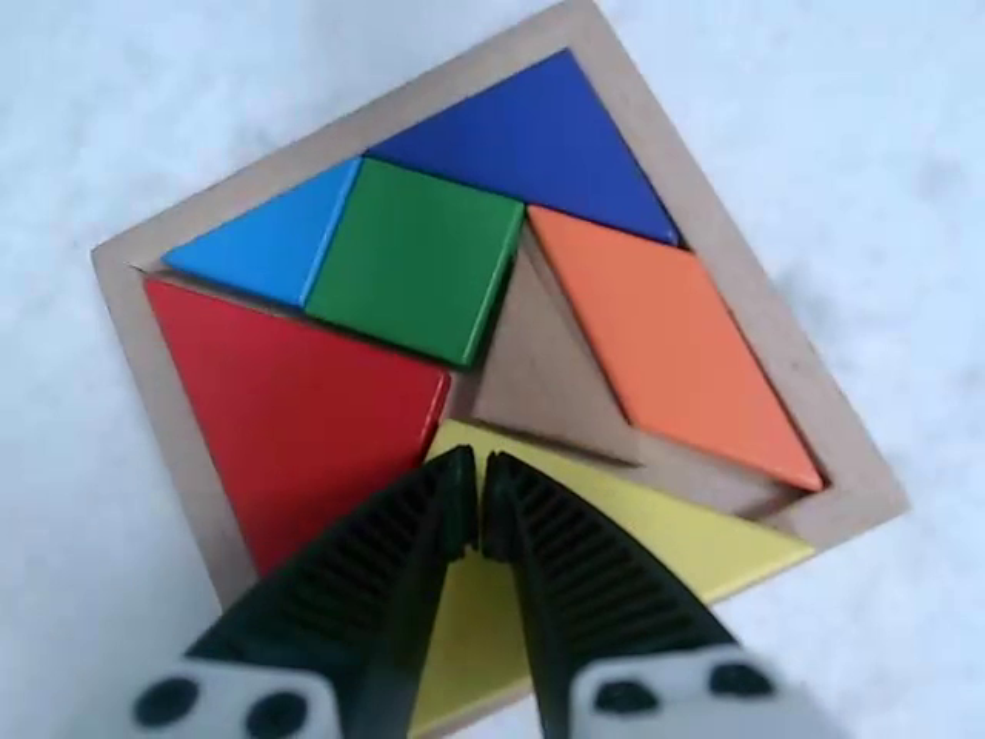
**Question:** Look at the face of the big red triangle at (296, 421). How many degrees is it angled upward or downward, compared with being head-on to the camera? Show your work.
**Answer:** Normal (right, down, forward): [-0.13, -0.16, -0.98]
Result: 6 deg up

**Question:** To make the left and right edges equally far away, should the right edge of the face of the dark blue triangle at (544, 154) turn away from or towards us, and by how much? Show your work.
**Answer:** Normal (right, down, forward): [-0.13, -0.21, -0.97]
Result: Turn it 4 deg away from us

